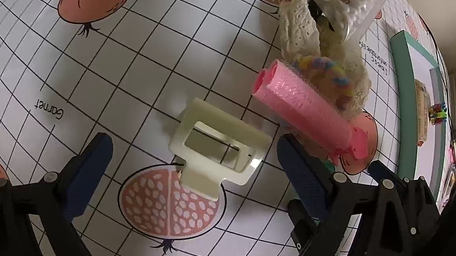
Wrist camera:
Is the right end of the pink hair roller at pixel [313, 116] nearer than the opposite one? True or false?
False.
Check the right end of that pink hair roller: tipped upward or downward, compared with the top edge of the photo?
Down.
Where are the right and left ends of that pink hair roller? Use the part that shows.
[364, 158] and [258, 75]
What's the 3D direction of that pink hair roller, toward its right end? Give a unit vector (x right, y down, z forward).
(0.81, 0.50, 0.31)
